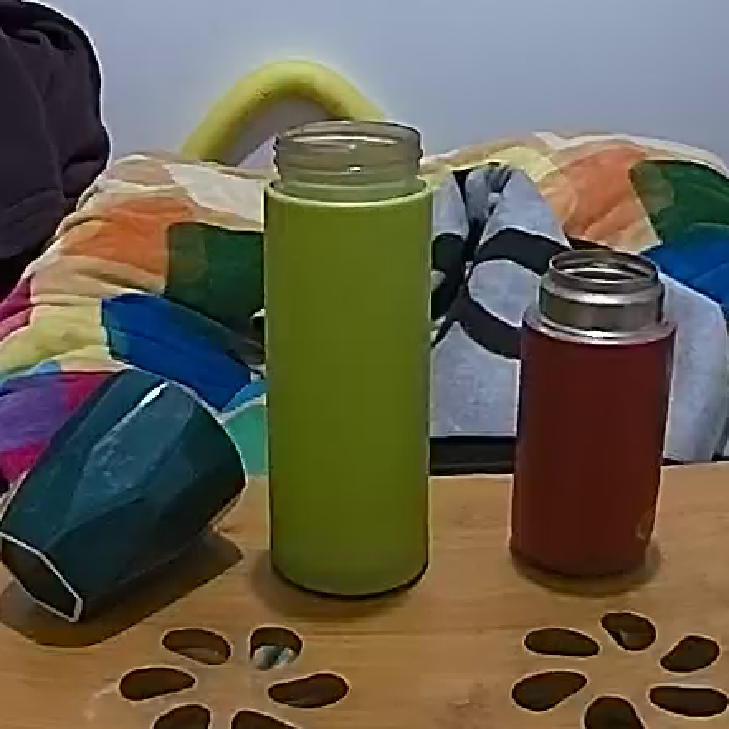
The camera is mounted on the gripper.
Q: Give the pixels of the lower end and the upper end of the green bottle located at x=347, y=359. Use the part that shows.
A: x=353, y=596 and x=344, y=121
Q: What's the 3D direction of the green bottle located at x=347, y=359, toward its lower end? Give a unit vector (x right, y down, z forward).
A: (0.01, 0.92, 0.38)
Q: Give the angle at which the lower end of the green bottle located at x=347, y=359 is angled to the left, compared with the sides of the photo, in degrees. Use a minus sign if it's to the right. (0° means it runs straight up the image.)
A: -1
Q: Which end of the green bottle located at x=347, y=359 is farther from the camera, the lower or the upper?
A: Lower.
